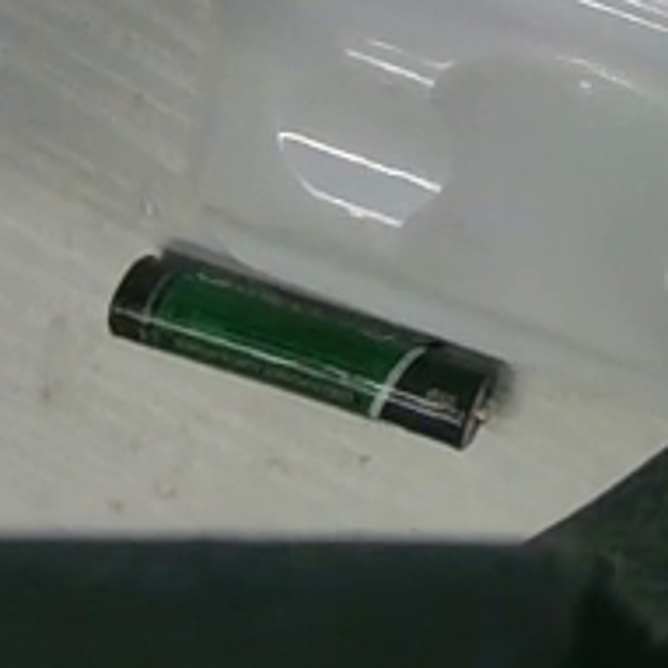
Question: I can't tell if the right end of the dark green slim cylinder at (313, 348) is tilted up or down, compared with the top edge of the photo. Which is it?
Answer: Down

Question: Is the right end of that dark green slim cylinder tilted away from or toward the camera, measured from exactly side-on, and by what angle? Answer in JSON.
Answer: {"direction": "toward", "degrees": 18}

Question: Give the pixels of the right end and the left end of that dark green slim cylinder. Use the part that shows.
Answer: (492, 408) and (121, 283)

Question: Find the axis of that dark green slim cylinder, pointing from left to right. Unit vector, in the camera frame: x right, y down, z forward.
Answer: (0.89, 0.34, -0.29)

